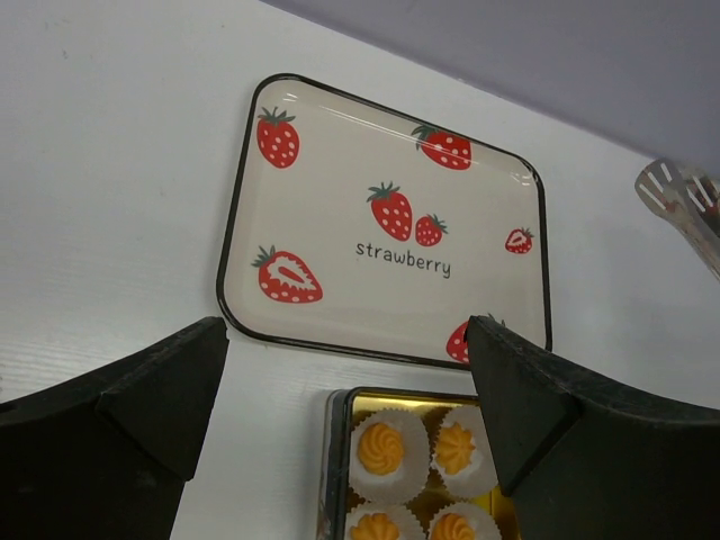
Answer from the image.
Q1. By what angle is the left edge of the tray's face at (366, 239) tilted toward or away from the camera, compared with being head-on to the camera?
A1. toward the camera by 25 degrees

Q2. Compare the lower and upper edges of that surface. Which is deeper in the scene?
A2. the upper edge

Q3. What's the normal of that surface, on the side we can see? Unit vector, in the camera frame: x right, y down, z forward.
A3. [0.39, -0.26, -0.88]

